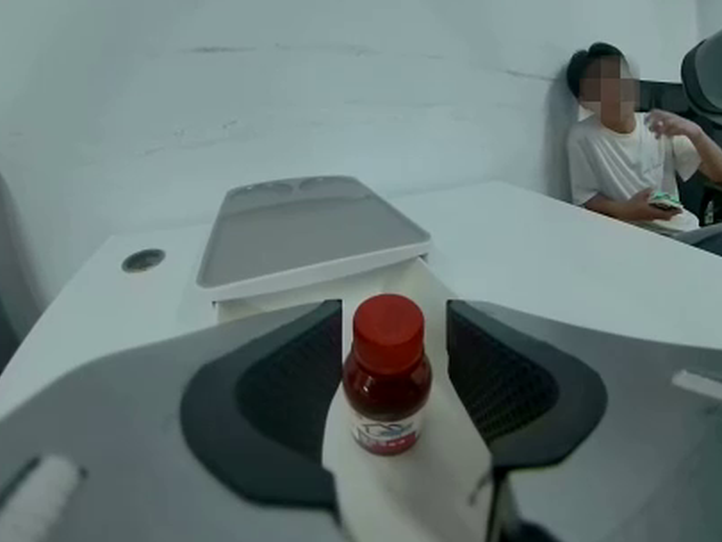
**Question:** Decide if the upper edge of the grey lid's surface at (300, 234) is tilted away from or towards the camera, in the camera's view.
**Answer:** away

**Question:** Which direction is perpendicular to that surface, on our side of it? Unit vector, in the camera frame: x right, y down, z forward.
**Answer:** (-0.05, -0.82, -0.57)

